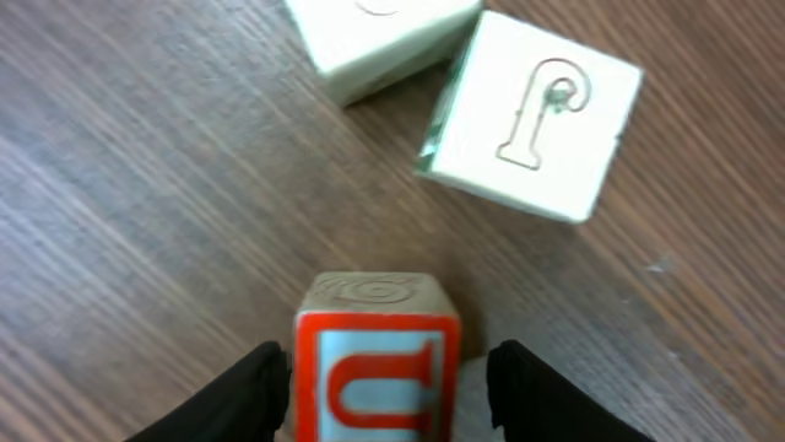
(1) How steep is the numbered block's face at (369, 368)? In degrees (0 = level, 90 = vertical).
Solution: 0 degrees
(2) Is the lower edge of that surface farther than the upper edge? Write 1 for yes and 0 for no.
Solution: 1
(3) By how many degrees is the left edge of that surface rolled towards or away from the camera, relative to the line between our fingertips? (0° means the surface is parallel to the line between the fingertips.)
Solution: towards by 3 degrees
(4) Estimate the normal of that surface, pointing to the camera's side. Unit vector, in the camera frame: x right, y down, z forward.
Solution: [0.04, 0.11, -0.99]
